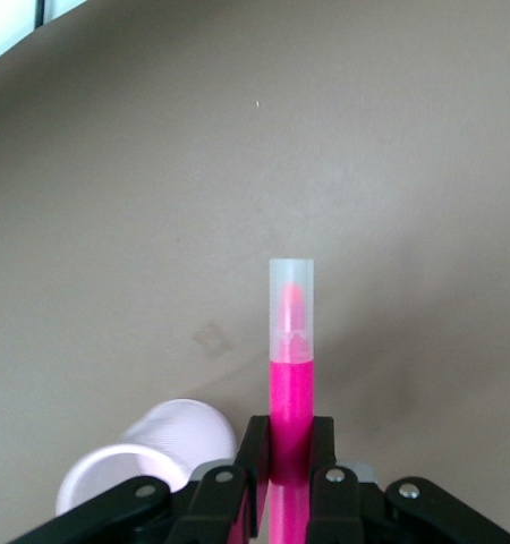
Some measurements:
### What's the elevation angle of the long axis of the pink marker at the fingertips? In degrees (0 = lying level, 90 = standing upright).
12 degrees

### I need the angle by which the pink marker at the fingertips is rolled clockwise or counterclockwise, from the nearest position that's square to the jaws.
CW by 1 degree

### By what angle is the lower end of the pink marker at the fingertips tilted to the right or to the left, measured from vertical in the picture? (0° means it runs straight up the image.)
0 degrees

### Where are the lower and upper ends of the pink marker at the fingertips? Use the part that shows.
<290, 543> and <290, 259>

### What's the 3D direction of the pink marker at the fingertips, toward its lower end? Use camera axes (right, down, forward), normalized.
(-0.01, 0.99, -0.14)

